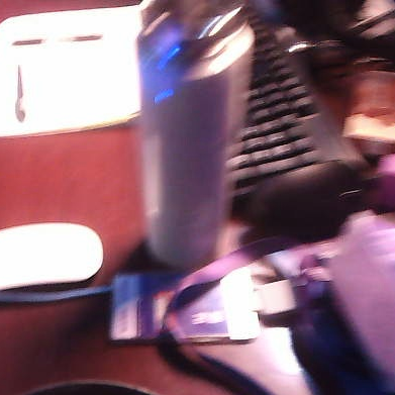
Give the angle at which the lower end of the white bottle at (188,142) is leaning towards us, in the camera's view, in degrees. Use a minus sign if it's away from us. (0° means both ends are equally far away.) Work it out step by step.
Ends: lower (181,267); upper (195,0)
Axis, upper to lower (right, down, forward): x=-0.05, y=0.74, z=0.67
Result: -38
